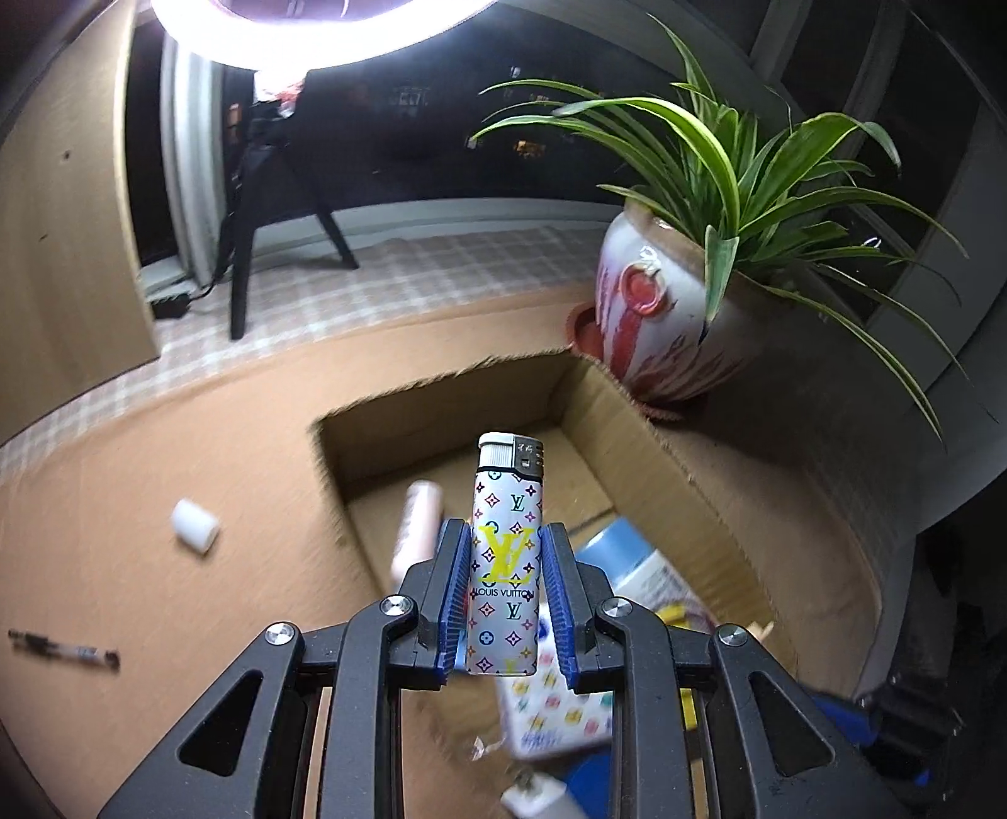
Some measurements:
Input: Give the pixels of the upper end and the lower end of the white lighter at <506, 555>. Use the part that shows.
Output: <511, 432> and <501, 676>
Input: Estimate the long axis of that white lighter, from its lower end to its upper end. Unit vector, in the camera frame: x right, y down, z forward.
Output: x=0.04, y=-0.89, z=0.45
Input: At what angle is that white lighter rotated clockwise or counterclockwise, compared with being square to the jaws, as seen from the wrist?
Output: clockwise by 3°
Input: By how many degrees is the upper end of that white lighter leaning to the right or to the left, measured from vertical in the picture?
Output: to the right by 2°
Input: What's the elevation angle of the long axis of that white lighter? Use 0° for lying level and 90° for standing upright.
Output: 13°
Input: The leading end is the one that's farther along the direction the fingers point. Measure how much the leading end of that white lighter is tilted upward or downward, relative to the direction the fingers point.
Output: upward by 51°
